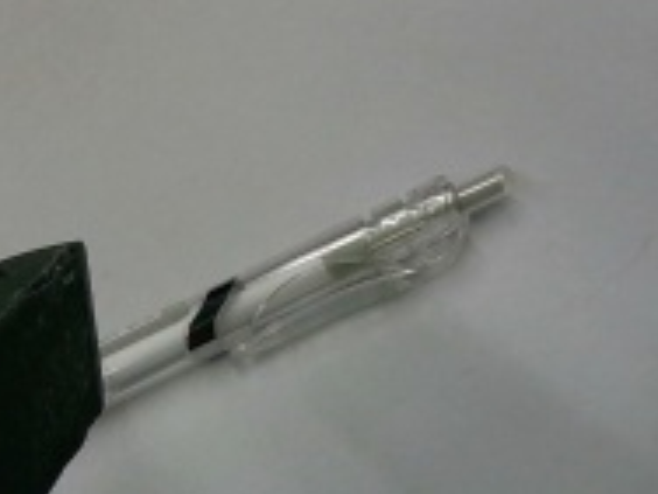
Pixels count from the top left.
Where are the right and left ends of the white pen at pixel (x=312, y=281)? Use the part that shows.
(x=514, y=188) and (x=96, y=381)
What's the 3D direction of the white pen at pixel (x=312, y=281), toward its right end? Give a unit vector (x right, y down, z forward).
(0.91, -0.42, -0.02)
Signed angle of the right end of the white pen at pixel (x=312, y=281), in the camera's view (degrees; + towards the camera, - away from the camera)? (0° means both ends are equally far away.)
4
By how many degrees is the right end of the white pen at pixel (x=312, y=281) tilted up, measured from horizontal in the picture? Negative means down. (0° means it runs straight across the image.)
25
